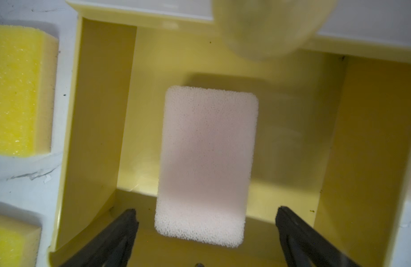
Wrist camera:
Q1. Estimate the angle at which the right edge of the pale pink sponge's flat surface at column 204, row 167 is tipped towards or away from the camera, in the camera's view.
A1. Towards the camera by 6°.

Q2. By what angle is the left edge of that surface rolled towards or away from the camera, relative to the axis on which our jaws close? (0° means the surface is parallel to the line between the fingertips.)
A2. Away from the camera by 5°.

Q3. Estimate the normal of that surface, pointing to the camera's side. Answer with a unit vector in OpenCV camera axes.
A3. x=-0.09, y=0.04, z=-0.99

